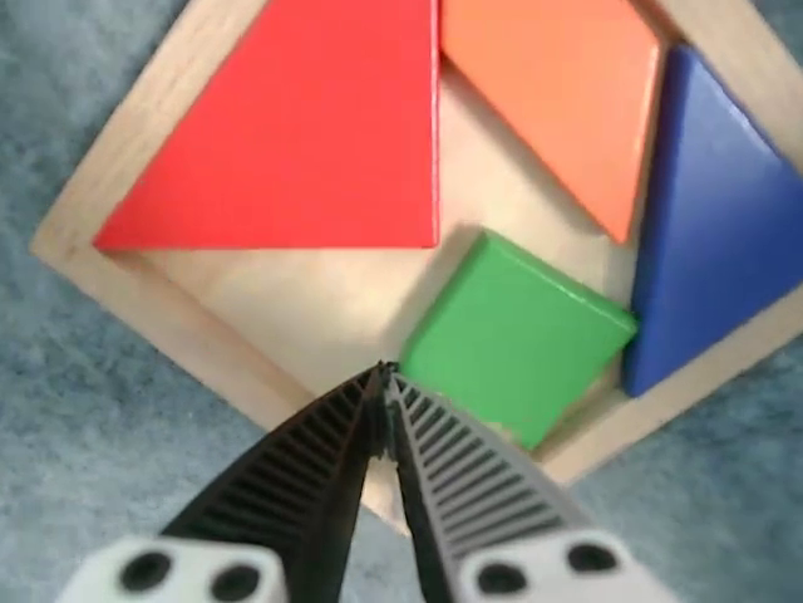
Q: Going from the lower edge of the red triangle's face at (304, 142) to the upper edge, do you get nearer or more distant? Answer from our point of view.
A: Nearer.
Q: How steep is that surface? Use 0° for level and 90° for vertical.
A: 0°.
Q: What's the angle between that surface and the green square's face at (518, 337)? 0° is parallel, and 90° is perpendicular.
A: 2°.
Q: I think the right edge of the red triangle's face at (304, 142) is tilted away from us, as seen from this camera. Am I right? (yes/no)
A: No.
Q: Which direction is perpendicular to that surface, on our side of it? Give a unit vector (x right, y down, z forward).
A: x=-0.08, y=0.40, z=-0.91
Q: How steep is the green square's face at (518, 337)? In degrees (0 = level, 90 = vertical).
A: 2°.
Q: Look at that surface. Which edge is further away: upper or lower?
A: Lower.
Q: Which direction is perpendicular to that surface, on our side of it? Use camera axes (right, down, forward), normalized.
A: x=-0.09, y=0.43, z=-0.90
